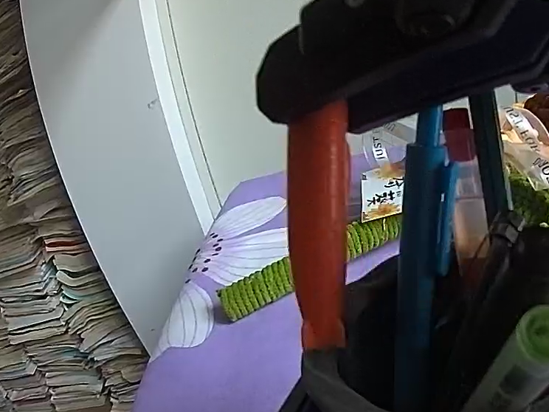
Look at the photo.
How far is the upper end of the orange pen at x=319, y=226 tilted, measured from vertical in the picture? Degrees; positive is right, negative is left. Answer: -2
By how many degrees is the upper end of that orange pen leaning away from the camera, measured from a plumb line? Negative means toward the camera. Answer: 12
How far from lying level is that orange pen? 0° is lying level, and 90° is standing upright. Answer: 72°
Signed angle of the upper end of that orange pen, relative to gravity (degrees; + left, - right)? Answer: -14
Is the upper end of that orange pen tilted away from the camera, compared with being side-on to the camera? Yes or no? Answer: no
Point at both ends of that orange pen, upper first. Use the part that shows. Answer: x=319, y=100 and x=326, y=351
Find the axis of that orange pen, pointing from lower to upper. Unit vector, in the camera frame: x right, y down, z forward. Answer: [-0.05, -0.98, -0.19]
